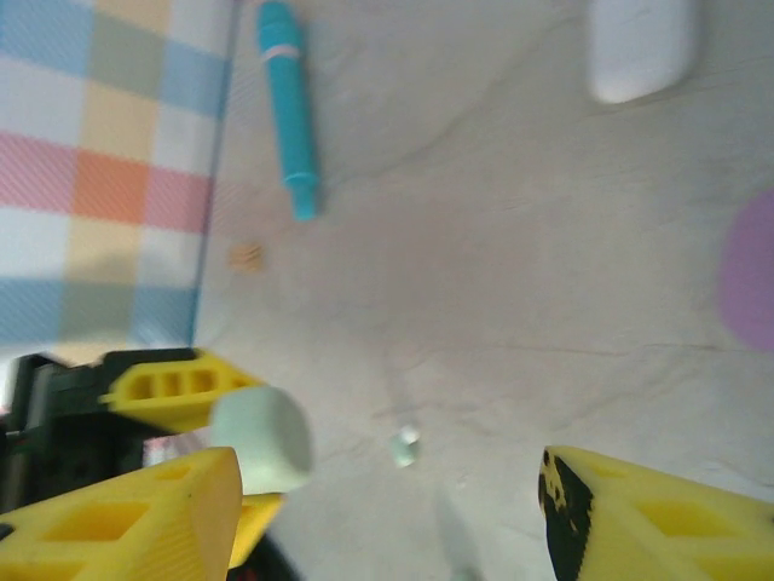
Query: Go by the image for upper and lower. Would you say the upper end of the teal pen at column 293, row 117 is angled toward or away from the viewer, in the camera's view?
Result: away
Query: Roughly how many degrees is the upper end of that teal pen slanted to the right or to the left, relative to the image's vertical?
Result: 8° left
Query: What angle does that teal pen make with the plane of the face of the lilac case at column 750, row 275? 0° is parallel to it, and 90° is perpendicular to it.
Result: 3°
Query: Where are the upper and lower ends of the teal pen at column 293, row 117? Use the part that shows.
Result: column 276, row 0 and column 308, row 219
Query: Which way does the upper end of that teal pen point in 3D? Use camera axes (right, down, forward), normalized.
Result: (-0.18, -0.96, 0.22)
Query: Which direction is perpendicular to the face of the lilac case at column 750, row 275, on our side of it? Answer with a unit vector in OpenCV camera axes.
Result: (-0.77, -0.05, -0.63)
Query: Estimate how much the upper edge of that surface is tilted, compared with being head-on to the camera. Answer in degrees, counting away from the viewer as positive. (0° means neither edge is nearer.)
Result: 4
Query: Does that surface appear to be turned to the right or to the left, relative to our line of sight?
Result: left
